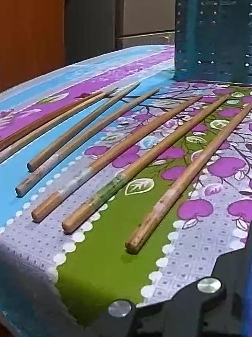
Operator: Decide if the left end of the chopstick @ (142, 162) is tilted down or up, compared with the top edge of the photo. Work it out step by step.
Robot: Ends: left (64, 231); right (227, 97)
Result: Down
